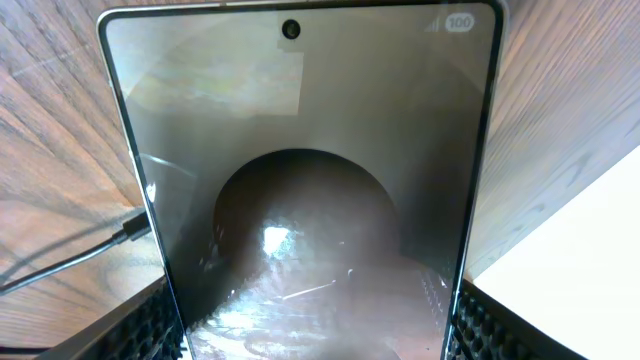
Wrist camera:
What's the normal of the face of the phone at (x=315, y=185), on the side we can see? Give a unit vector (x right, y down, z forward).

(-0.04, 0.32, -0.95)

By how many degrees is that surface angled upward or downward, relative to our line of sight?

down by 20 degrees

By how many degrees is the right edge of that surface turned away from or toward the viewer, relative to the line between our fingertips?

toward by 2 degrees

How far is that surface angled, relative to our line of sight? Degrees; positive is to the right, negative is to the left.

-3

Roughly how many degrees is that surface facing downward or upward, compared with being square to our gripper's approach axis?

up by 7 degrees

